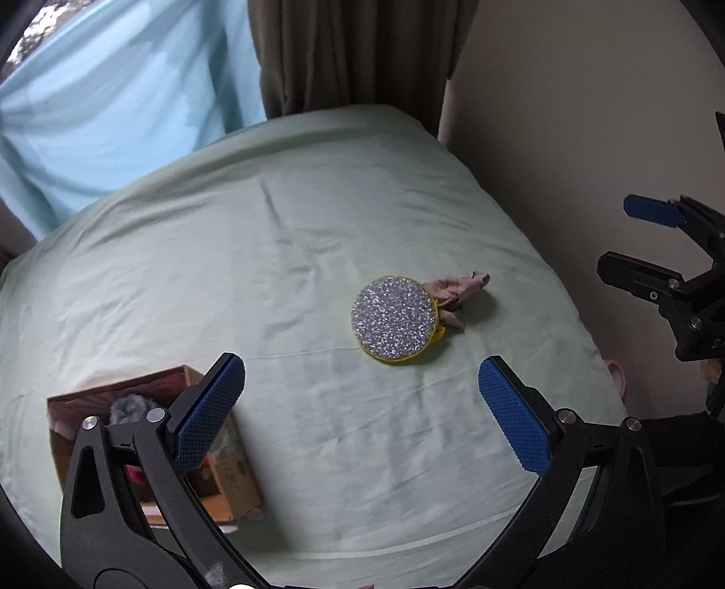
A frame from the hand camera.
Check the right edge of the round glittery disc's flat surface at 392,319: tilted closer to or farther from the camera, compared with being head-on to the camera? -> closer
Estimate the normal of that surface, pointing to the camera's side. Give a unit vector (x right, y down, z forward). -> [-0.26, -0.21, -0.94]
